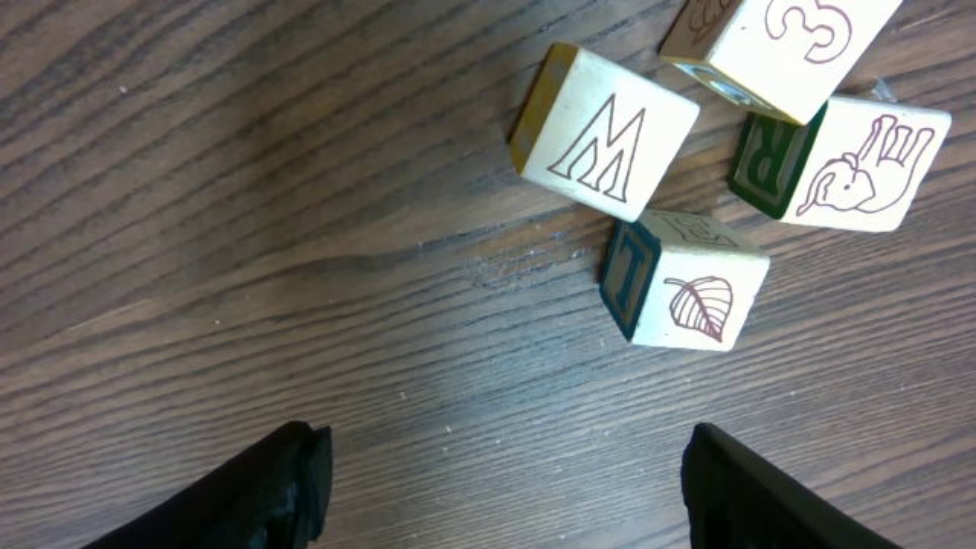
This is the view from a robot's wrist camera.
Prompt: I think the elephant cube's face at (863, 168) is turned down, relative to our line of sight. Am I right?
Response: yes

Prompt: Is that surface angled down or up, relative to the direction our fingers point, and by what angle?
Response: 0 degrees

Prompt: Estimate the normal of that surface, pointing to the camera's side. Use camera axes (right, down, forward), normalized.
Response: [0.03, 0.44, -0.90]

